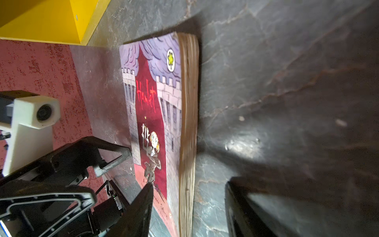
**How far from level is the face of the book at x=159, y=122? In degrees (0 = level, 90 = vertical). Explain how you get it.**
Normal (right, down, forward): [-0.76, 0.21, -0.61]
Up: [-0.70, 0.24, -0.67]
Result: 5 degrees

